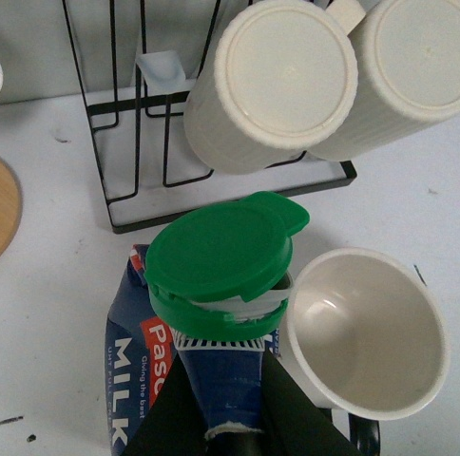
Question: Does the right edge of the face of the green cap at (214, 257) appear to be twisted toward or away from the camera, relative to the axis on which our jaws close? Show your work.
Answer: Normal (right, down, forward): (-0.20, -0.72, -0.66)
Line between the fingertips: (0.99, 0.02, 0.15)
Result: Toward

